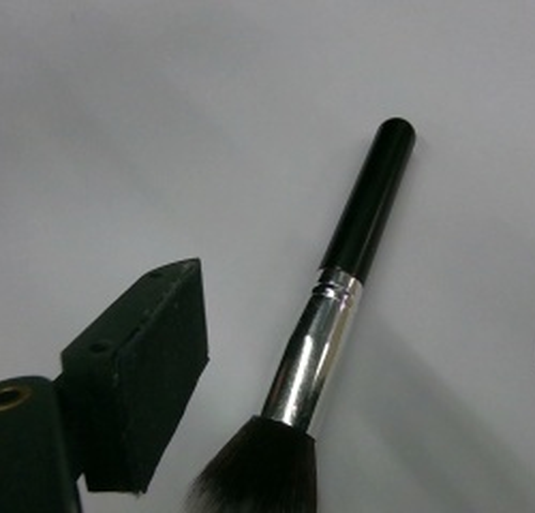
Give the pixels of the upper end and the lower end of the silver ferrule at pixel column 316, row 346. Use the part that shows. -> column 343, row 271 and column 287, row 426
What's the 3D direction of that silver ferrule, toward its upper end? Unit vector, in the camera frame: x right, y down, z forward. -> x=0.38, y=-0.79, z=0.48
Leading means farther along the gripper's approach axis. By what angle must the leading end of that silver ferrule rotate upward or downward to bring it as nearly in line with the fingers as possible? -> turn it down by 38°
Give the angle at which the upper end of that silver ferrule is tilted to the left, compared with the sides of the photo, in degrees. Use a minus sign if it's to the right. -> -20
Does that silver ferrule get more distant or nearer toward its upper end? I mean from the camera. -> more distant
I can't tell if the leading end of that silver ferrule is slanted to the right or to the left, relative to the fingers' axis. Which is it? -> right
